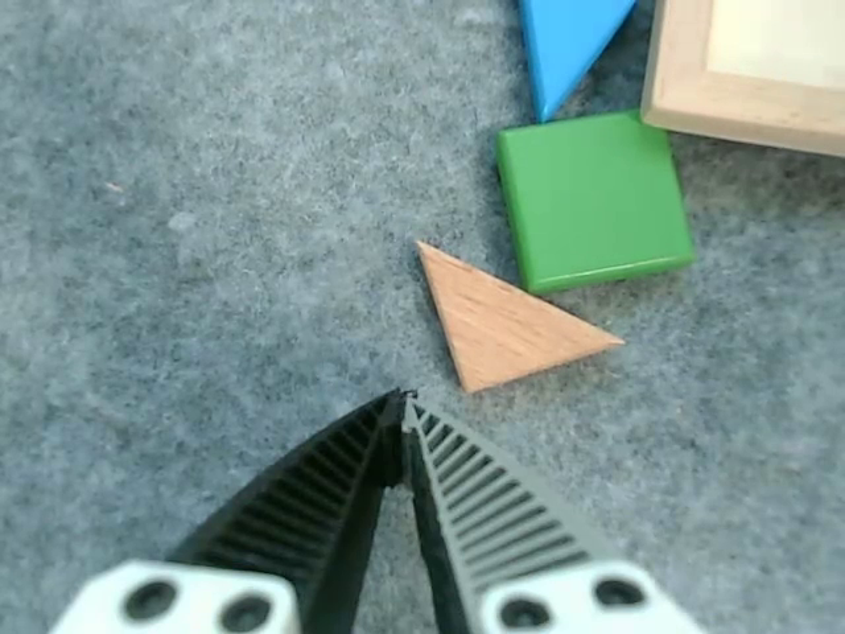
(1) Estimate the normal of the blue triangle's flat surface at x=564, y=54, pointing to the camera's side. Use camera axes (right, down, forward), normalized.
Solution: (-0.07, -0.05, -1.00)
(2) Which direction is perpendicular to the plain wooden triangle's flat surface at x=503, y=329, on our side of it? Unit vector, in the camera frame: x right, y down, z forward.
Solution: (-0.07, -0.07, -1.00)
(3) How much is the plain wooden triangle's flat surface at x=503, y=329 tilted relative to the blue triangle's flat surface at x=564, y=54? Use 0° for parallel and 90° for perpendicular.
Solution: 1 deg
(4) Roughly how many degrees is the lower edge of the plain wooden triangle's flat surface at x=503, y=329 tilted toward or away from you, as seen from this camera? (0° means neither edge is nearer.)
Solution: 3 deg toward
